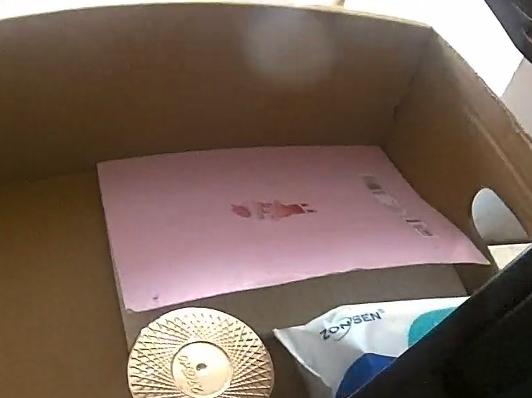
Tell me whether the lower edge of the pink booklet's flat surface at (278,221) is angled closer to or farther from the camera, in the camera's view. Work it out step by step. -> Normal (right, down, forward): [0.17, -0.77, -0.62]
Result: closer
